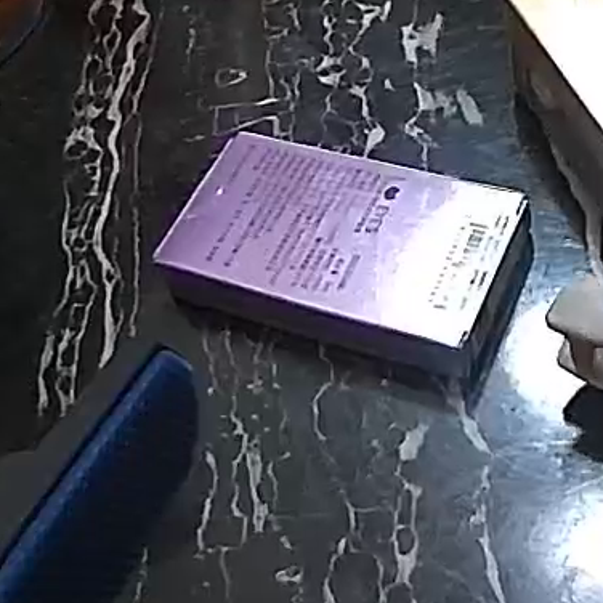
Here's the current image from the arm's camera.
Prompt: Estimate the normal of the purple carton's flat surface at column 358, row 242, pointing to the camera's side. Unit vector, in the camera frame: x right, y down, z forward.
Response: (-0.25, -0.56, -0.79)

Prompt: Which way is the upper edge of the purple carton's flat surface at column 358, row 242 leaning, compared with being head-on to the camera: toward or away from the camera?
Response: away

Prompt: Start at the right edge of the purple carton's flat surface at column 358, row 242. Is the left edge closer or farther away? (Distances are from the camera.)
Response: farther away

